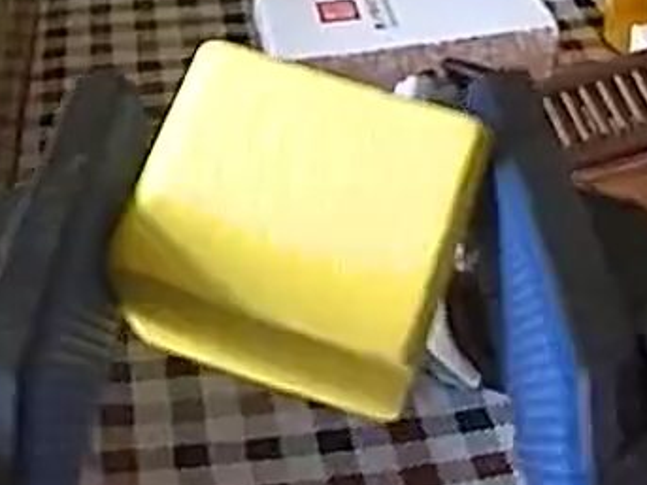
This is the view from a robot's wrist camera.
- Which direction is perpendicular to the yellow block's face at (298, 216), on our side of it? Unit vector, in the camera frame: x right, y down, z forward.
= [0.00, -0.26, -0.96]
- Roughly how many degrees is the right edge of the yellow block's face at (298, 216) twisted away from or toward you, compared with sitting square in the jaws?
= 2 degrees toward
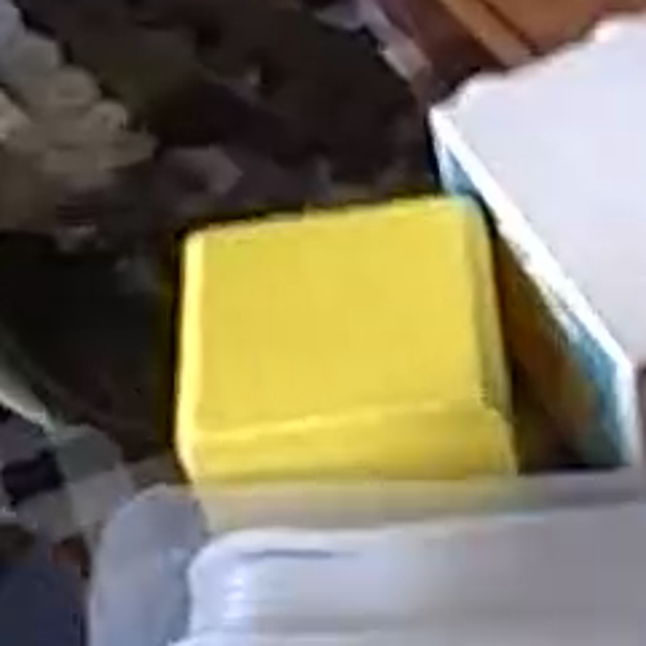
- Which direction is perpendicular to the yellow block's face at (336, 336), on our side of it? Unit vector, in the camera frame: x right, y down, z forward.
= [-0.22, -0.58, -0.79]
